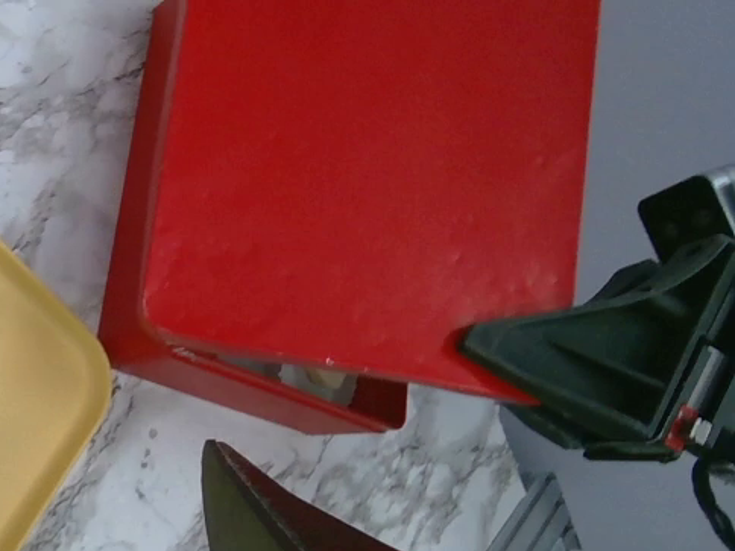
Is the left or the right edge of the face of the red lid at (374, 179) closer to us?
left

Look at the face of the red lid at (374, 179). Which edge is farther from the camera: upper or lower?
upper

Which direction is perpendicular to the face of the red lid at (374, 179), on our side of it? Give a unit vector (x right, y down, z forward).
x=0.47, y=-0.17, z=-0.86

